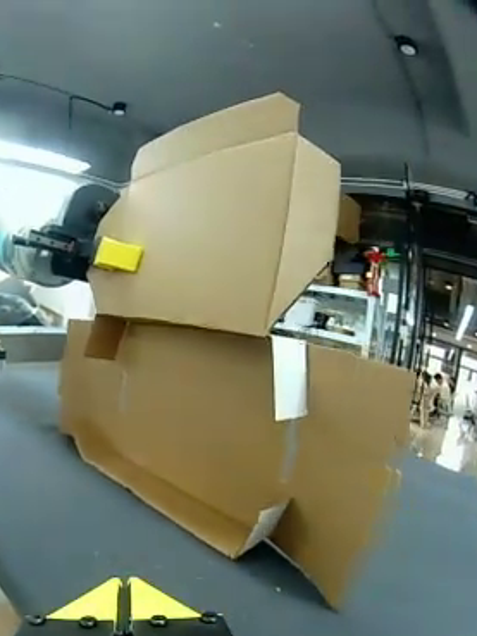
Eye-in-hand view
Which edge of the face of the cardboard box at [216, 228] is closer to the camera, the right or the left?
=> the right edge
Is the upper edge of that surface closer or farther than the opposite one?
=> farther
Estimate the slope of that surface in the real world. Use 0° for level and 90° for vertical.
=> 84°
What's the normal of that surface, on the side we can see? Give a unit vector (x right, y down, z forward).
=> (-0.61, -0.23, -0.75)
